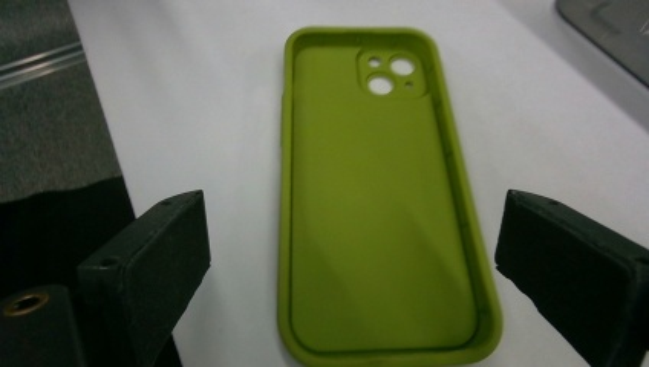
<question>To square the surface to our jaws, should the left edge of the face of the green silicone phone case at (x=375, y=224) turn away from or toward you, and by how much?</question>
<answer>turn it away from me by 2 degrees</answer>
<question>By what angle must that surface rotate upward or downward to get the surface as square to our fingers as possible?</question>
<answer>turn it downward by 42 degrees</answer>
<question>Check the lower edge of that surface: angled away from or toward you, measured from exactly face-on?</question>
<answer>toward me</answer>
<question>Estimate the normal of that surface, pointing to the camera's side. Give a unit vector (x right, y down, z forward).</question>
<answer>[0.04, -0.42, -0.90]</answer>
